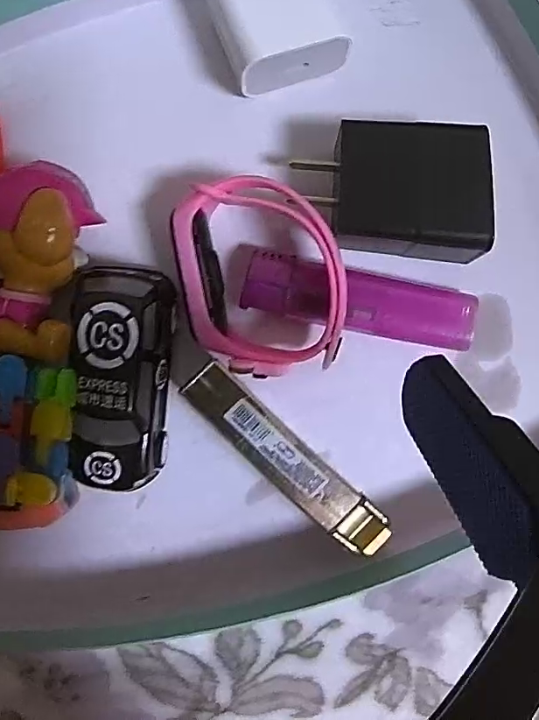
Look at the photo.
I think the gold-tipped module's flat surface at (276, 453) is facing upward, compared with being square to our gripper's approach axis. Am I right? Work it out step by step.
Normal (right, down, forward): x=0.14, y=-0.04, z=-0.99
Fingers: x=-0.16, y=-0.53, z=0.83
Result: yep
